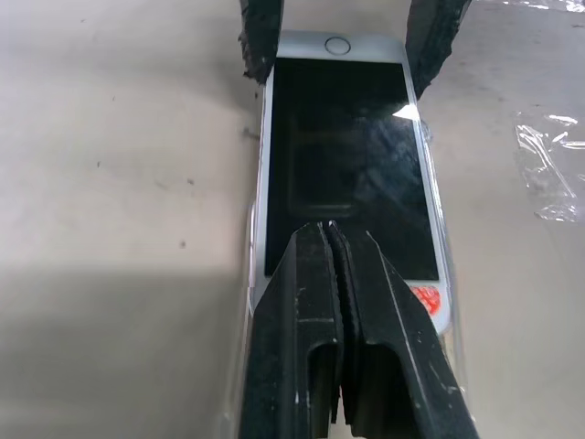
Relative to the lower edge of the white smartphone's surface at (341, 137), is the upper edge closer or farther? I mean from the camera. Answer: Farther.
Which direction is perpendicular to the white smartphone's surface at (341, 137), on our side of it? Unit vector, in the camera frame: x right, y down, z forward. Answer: (0.01, -0.43, -0.90)
